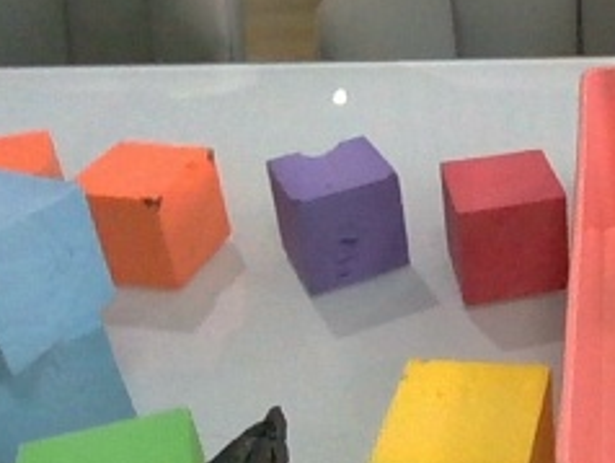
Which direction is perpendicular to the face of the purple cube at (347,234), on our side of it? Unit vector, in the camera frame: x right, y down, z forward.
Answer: (0.30, 0.48, -0.83)
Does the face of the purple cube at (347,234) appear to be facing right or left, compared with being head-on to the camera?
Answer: right
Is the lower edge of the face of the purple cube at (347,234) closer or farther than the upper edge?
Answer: farther
